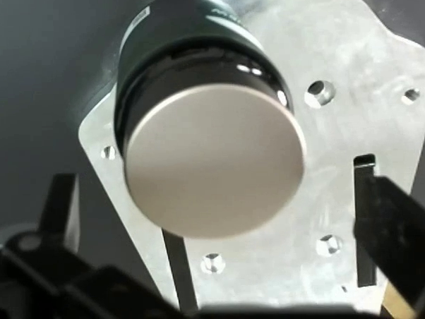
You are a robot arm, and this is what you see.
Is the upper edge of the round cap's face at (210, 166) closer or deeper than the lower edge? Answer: Closer
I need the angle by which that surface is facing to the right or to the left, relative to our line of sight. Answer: 6 deg right
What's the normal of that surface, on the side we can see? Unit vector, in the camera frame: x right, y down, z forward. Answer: [0.10, 0.44, -0.89]
